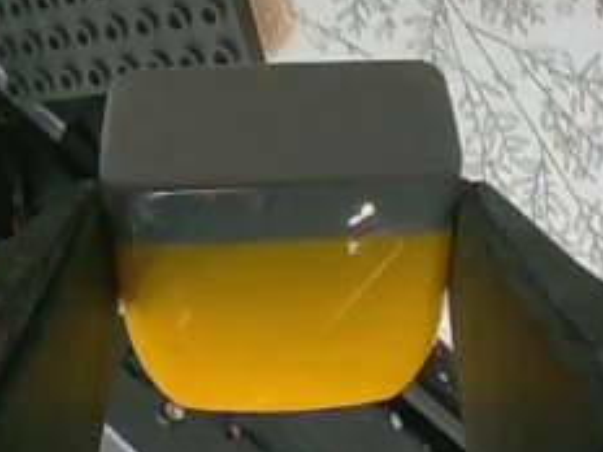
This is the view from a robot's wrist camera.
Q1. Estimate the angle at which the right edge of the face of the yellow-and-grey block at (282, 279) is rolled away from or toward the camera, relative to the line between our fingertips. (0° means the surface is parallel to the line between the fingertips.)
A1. 3° away

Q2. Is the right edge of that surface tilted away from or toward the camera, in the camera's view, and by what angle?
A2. 4° away

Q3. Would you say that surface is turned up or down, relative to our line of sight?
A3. down

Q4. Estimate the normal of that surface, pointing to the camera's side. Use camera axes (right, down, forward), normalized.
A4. (0.06, 0.70, -0.71)

